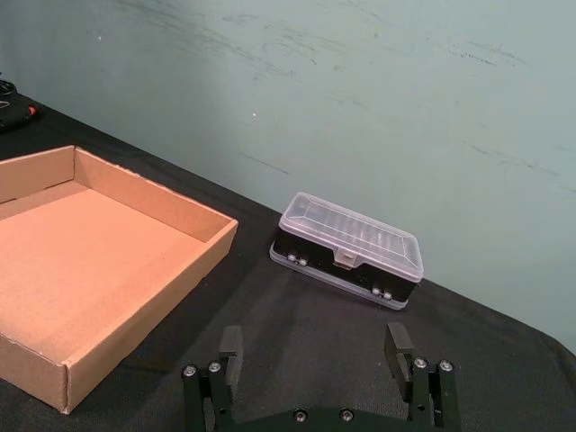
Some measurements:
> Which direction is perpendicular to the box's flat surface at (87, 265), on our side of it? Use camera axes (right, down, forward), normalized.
[0.31, -0.84, -0.45]
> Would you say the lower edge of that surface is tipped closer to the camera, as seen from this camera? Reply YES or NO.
YES
